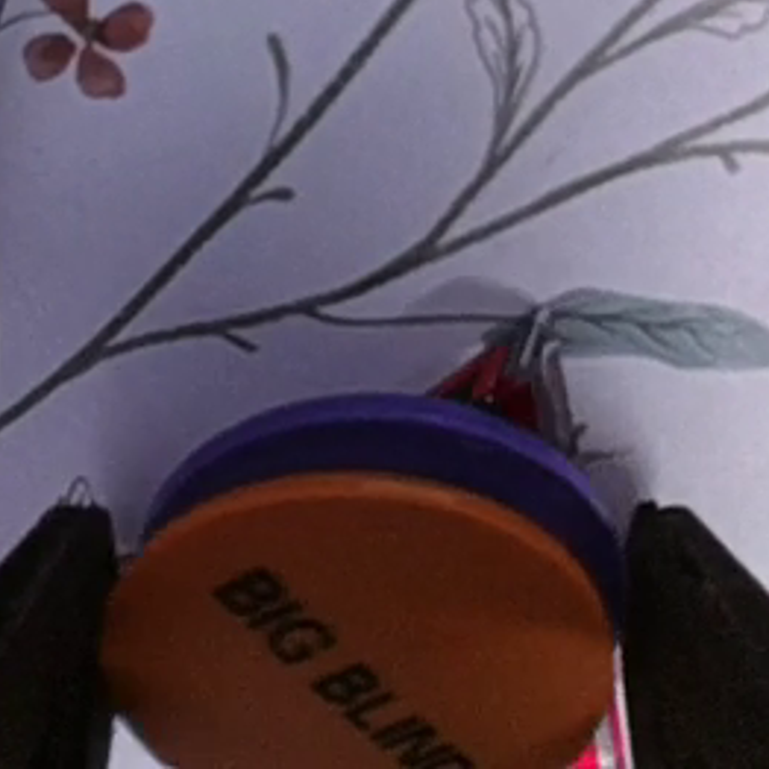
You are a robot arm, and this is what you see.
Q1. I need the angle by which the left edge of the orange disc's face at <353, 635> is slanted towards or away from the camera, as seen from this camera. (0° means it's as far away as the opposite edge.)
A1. away by 6 deg

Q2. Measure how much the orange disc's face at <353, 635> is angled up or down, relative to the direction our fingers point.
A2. up by 15 deg

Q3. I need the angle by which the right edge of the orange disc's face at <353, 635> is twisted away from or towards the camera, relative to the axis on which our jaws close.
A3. towards by 3 deg

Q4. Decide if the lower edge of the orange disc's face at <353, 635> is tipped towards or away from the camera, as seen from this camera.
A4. away

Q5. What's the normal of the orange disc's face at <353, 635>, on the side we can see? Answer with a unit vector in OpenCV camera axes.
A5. [-0.05, 0.49, -0.87]

